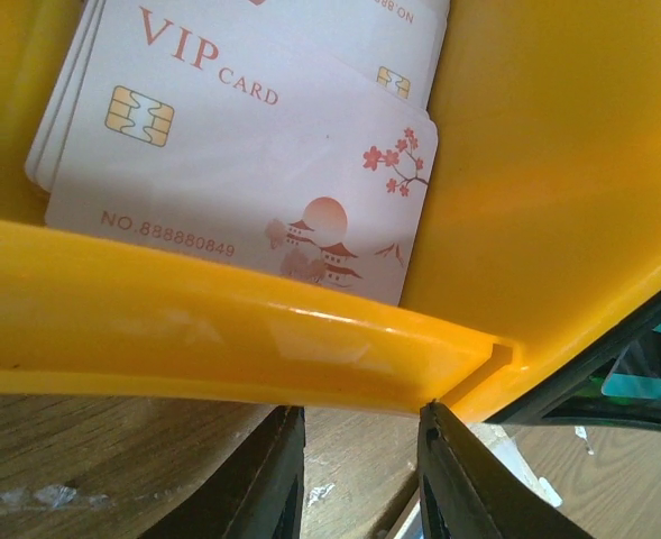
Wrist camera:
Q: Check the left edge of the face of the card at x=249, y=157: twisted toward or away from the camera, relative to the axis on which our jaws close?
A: toward
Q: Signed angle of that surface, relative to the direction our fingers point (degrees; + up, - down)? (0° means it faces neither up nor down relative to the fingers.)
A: 23
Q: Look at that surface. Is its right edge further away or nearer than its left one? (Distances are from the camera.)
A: further away
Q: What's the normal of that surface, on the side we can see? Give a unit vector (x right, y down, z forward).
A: (0.44, 0.02, -0.90)
